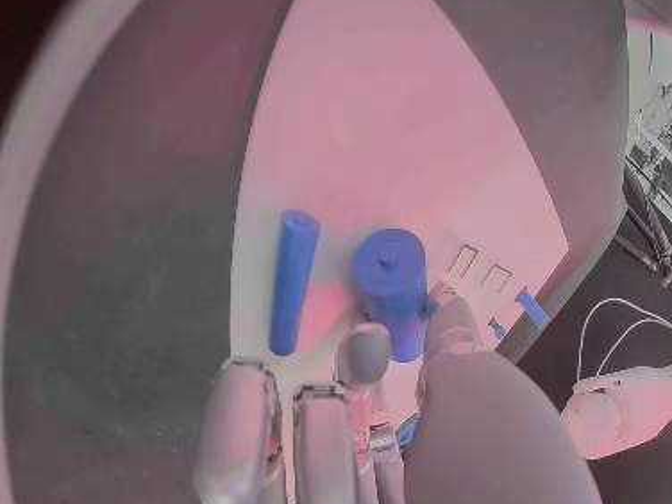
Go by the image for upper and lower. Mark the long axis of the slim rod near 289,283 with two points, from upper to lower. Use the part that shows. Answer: 302,212 and 281,355
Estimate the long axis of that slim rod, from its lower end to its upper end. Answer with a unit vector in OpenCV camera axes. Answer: x=0.27, y=-0.86, z=-0.42
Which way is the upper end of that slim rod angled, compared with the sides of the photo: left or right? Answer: Right.
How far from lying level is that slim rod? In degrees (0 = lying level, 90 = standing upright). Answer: 1 degree.
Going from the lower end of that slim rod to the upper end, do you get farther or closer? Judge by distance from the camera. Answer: Closer.
